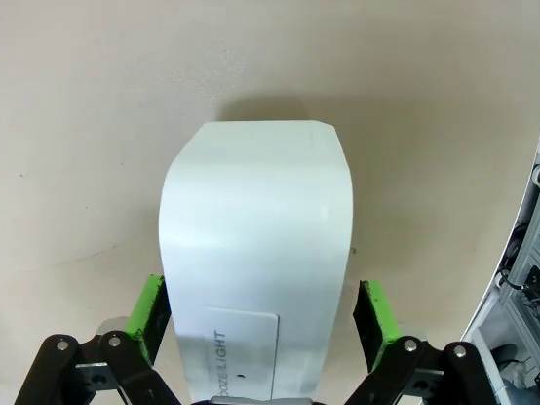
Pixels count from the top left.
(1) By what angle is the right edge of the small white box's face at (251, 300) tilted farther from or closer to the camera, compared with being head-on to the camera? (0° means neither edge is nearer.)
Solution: 4 degrees closer
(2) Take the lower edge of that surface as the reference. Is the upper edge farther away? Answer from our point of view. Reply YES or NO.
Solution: NO
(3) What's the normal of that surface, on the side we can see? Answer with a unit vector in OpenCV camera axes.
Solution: x=0.00, y=0.44, z=-0.90
